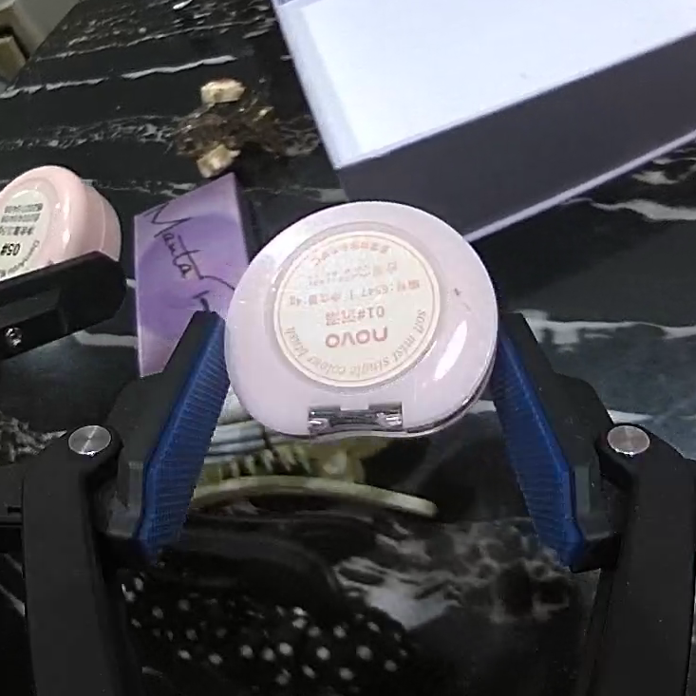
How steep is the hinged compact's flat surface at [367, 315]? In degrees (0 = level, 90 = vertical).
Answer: 7 degrees
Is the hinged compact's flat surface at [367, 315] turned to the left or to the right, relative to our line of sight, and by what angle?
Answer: 11 degrees left
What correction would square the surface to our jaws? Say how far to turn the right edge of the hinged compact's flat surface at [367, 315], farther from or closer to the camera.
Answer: Turn it 11 degrees farther from the camera
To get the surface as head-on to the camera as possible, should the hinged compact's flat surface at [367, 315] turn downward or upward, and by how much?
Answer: Turn it 23 degrees down
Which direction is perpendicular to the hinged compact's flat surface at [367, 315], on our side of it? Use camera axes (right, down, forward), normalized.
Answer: [-0.21, -0.33, -0.92]
